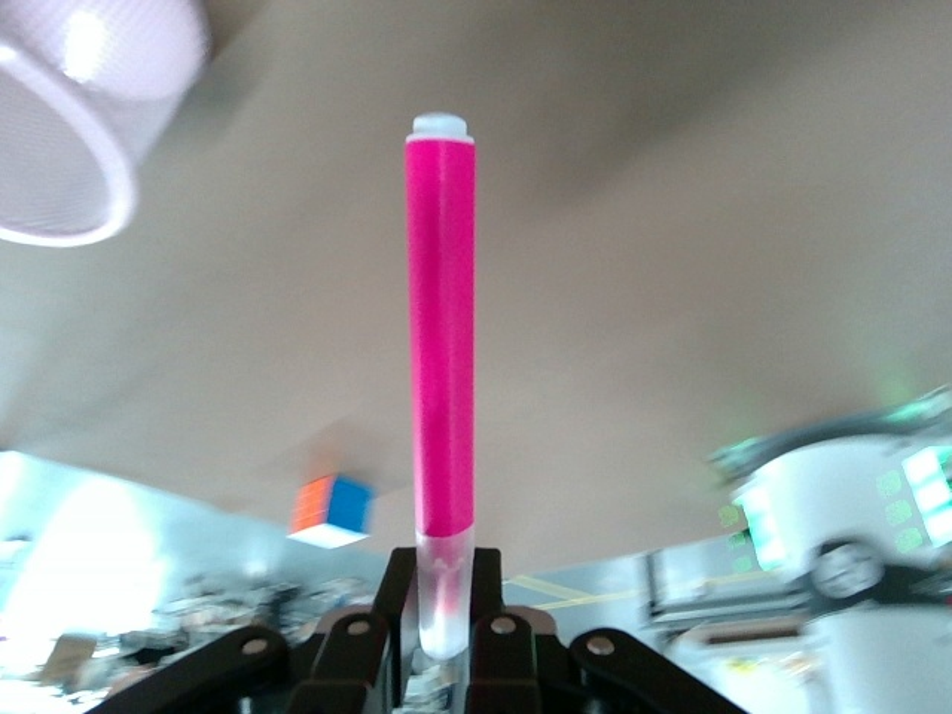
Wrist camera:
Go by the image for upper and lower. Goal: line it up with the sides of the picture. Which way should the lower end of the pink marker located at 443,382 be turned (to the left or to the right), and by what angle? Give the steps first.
Ends: lower 445,659; upper 441,113
Result: 0 degrees.
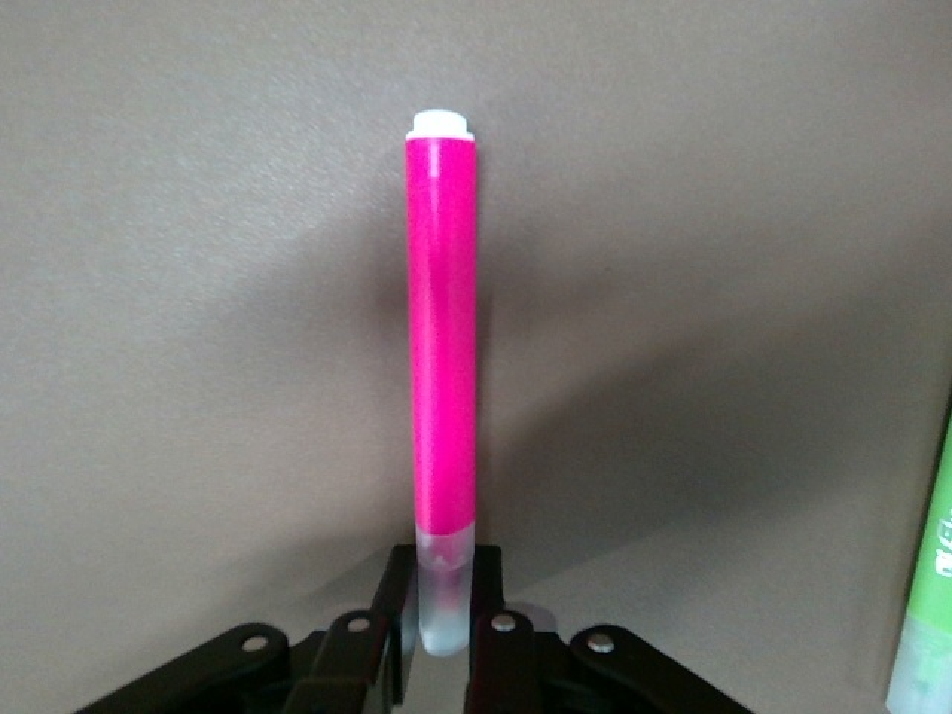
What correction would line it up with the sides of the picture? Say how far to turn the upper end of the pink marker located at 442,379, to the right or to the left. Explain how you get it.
Ends: upper 436,110; lower 450,654
Result: Turn it to the right by 1 degree.
